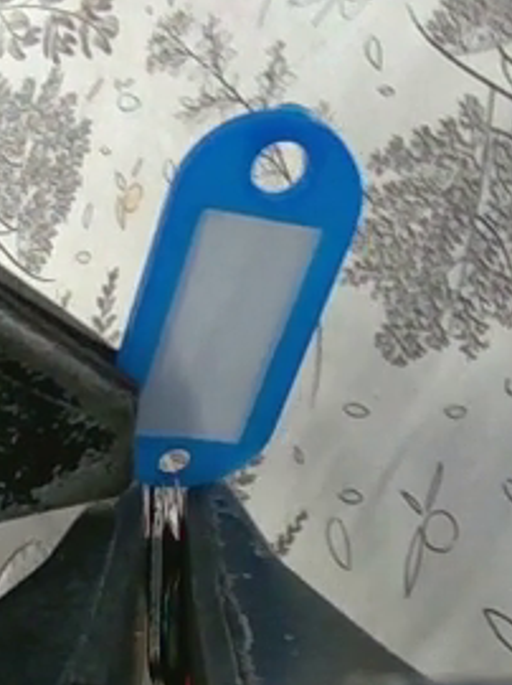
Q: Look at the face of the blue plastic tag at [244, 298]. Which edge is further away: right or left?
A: Right.
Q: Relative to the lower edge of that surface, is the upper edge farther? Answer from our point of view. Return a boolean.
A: False
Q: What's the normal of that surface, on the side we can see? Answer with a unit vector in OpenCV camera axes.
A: x=0.23, y=0.52, z=-0.82
